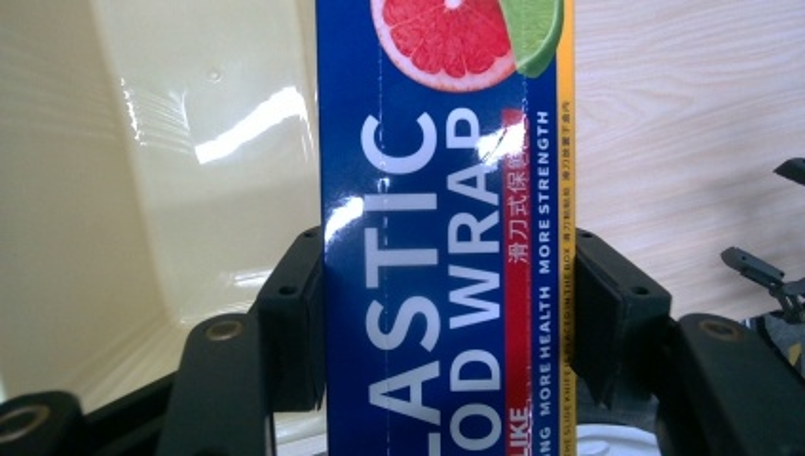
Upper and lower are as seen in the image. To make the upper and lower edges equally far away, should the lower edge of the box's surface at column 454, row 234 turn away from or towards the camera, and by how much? Turn it 3 deg towards the camera
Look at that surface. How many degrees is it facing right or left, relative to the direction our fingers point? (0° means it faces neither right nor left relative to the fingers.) 1 deg right
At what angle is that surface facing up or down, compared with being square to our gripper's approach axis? 15 deg up
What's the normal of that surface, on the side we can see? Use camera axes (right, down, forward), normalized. (0.01, 0.04, -1.00)
